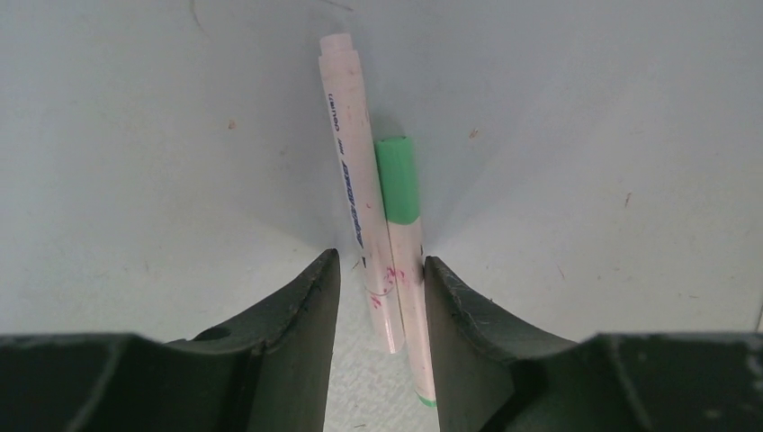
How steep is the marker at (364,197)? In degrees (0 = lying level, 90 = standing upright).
2 degrees
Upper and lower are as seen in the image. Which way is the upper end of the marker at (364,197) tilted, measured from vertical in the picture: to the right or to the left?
left
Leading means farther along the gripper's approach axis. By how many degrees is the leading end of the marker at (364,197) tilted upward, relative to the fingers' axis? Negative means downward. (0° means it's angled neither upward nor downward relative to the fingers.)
64
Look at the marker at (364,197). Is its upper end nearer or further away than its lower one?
nearer
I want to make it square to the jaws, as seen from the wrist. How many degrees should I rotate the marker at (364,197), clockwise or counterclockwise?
turn it CW by 9 degrees
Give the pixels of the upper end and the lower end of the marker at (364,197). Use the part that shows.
(335,34) and (392,352)
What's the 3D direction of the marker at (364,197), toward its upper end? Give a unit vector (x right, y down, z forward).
x=-0.15, y=-0.90, z=-0.40
